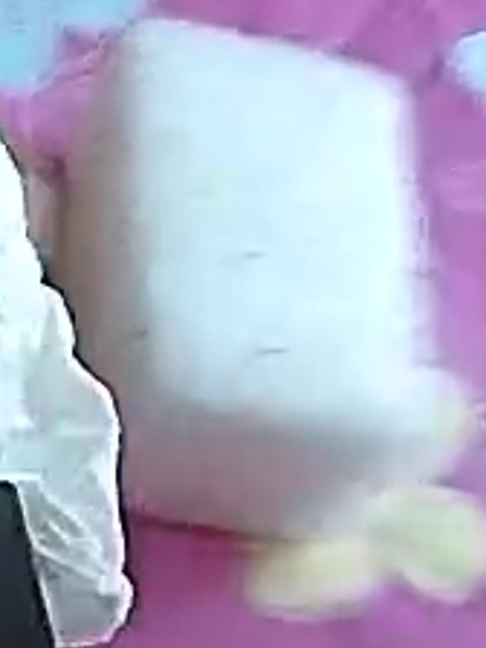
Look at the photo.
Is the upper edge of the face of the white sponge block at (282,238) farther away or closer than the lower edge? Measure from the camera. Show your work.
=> Normal (right, down, forward): x=0.36, y=-0.52, z=-0.77
Result: farther away
